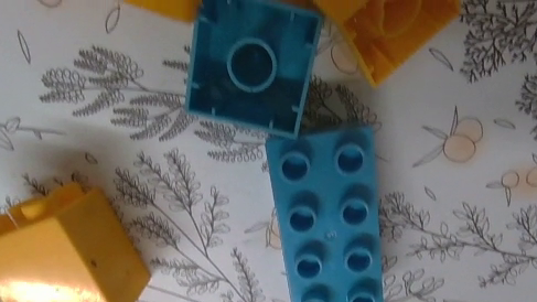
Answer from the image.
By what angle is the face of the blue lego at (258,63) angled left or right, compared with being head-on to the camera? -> Left by 5°.
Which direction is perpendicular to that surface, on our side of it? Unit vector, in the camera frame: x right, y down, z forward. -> x=-0.07, y=0.12, z=-0.99
